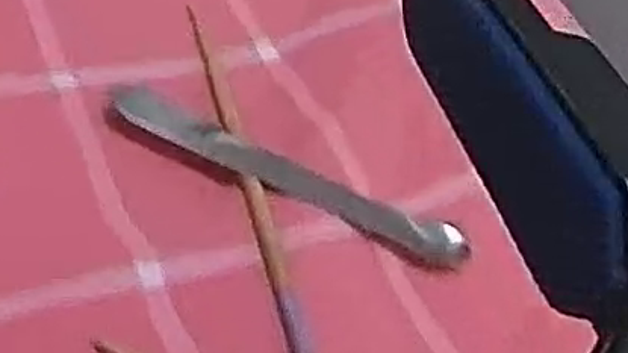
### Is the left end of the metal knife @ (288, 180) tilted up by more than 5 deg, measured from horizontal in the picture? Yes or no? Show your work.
Ends: left (110, 94); right (468, 255)
Result: yes

